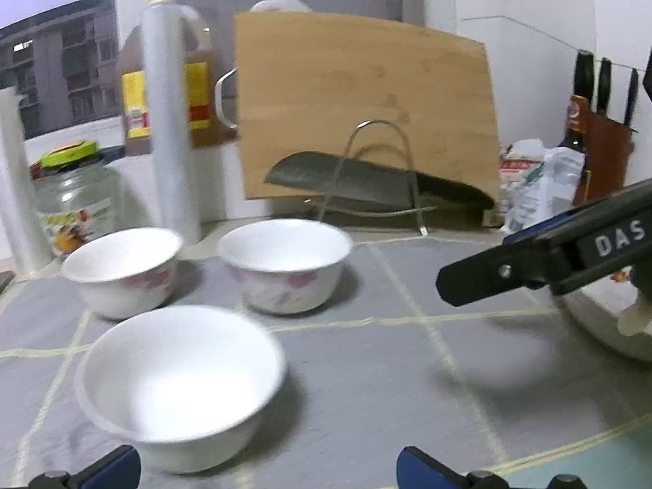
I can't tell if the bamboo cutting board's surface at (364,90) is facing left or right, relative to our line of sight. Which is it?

right

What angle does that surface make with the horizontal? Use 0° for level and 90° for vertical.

71 deg

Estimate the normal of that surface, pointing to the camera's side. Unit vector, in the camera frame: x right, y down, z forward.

(0.24, 0.06, -0.97)

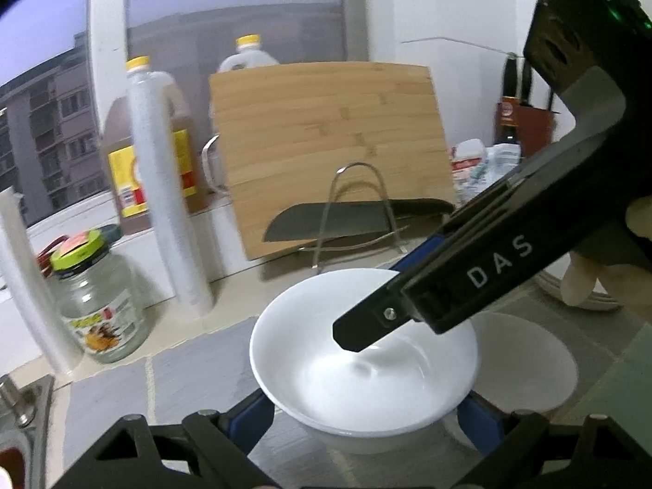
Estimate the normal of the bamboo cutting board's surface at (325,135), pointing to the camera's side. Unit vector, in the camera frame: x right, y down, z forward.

(0.39, 0.02, -0.92)

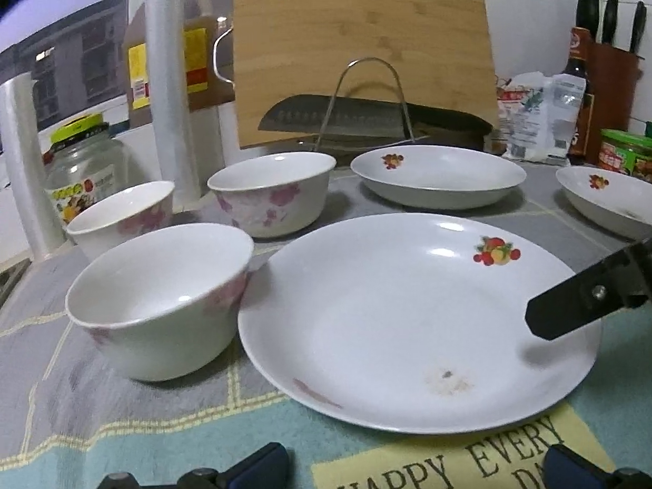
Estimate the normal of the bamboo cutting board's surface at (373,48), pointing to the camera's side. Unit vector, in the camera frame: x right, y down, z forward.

(0.19, 0.08, -0.98)

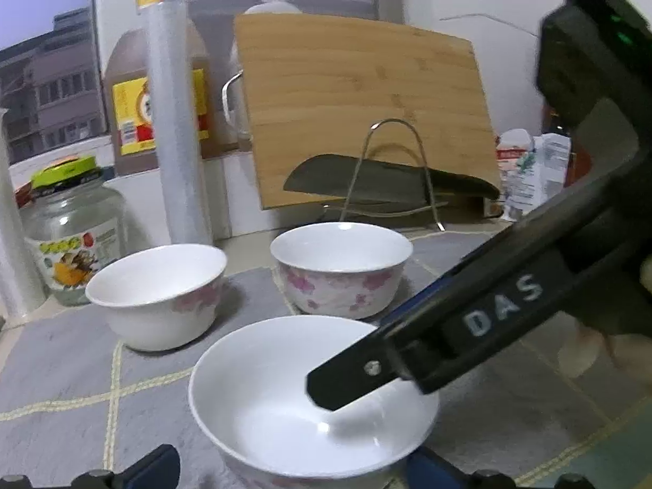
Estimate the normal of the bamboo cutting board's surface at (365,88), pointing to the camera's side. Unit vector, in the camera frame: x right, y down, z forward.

(0.36, -0.02, -0.93)

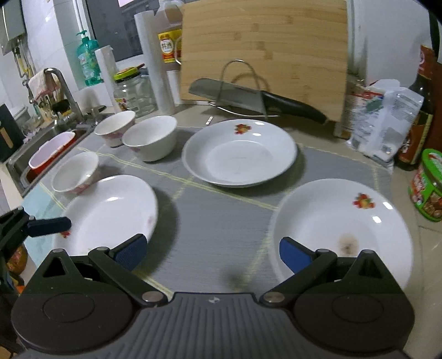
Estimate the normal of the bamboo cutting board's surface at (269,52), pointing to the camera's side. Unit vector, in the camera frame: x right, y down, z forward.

(-0.45, 0.37, -0.81)

